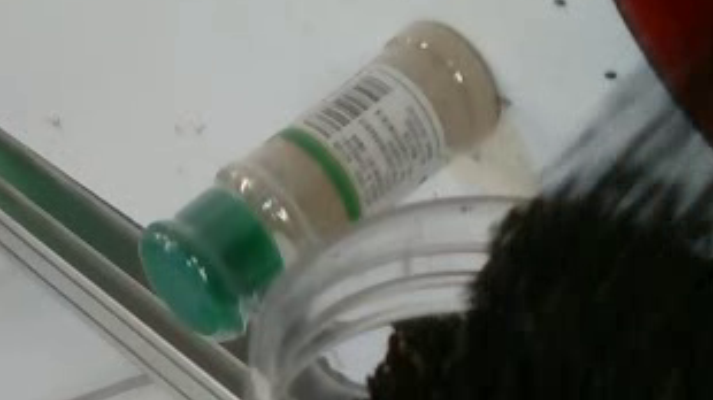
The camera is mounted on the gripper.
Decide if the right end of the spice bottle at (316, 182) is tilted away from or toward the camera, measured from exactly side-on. away
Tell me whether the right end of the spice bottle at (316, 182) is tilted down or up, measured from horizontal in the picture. up
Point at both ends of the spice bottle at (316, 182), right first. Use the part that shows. (476, 53) and (166, 303)
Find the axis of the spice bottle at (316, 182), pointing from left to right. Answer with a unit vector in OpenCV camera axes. x=0.68, y=-0.55, z=0.49
